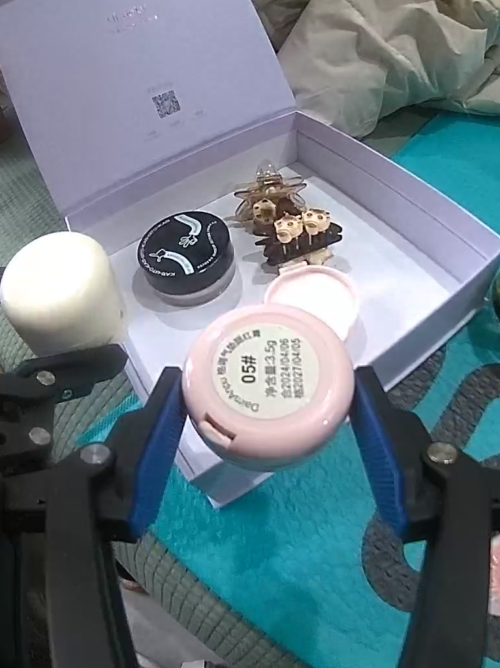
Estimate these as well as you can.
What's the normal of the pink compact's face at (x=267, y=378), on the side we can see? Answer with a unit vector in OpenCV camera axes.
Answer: x=-0.05, y=-0.52, z=-0.85
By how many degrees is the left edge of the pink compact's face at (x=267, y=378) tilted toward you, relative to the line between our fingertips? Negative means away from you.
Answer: -1
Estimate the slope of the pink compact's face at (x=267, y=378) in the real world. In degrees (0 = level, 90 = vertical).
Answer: 3°
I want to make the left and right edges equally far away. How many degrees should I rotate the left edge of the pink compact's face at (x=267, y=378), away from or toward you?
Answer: Turn it 1° toward me
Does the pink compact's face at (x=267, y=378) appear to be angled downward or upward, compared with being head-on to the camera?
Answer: Up
